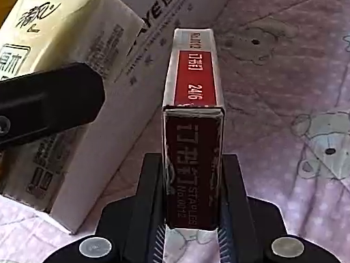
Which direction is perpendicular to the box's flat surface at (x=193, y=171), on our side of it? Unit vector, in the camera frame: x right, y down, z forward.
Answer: x=-0.03, y=0.54, z=-0.84
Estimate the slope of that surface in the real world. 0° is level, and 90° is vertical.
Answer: 68°
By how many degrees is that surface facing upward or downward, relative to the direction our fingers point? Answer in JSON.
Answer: {"direction": "down", "degrees": 8}
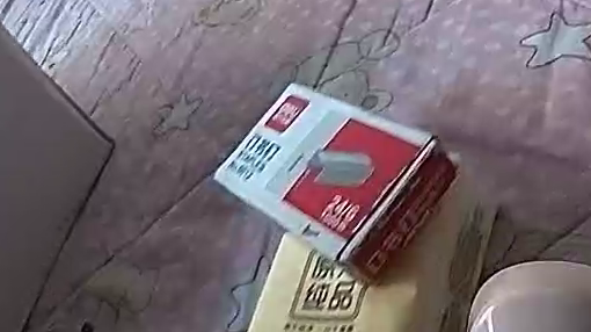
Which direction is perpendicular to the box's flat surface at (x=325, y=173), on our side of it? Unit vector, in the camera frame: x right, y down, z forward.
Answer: x=-0.57, y=-0.60, z=-0.55
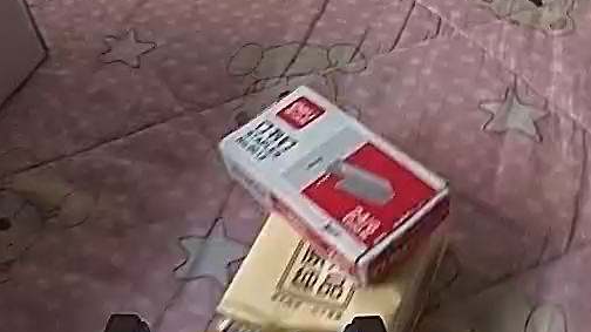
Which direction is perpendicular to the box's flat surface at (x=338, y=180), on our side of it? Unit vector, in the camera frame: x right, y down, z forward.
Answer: x=-0.16, y=-0.67, z=-0.73
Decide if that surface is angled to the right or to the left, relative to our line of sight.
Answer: left
